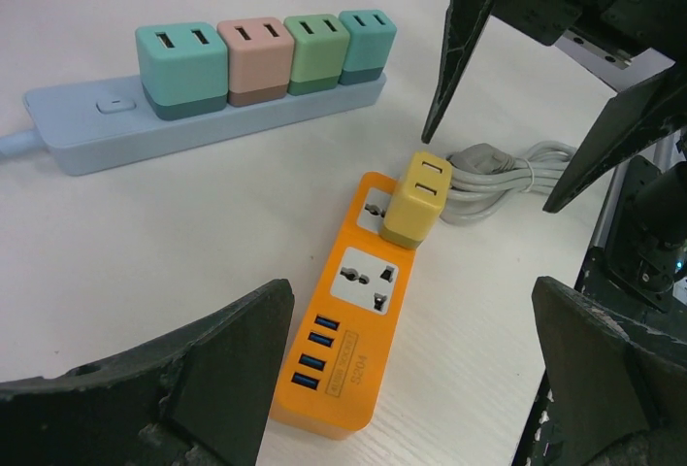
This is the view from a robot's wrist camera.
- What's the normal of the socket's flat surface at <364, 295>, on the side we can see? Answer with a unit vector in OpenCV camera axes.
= x=0.25, y=-0.50, z=-0.83
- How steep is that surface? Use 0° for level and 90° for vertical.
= 1°
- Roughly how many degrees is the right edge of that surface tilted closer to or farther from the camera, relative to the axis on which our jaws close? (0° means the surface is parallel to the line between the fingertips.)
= farther from the camera by 23°
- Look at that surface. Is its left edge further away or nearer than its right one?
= nearer
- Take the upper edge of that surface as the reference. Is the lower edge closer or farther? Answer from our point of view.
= closer
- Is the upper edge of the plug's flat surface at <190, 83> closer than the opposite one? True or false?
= true
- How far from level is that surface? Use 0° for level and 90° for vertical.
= 88°
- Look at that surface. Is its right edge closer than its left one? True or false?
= false
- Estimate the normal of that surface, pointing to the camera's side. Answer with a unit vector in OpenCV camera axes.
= x=0.54, y=0.76, z=-0.35
